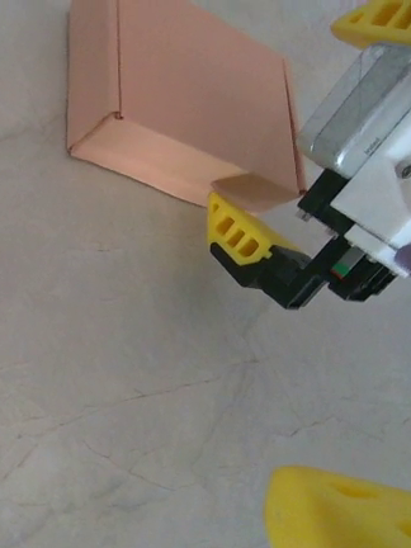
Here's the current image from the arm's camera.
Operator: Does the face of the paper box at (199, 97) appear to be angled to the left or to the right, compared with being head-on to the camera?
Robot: Right.
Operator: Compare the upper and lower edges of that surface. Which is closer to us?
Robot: Lower.
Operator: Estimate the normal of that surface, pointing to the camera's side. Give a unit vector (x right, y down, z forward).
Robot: x=0.73, y=-0.25, z=-0.63
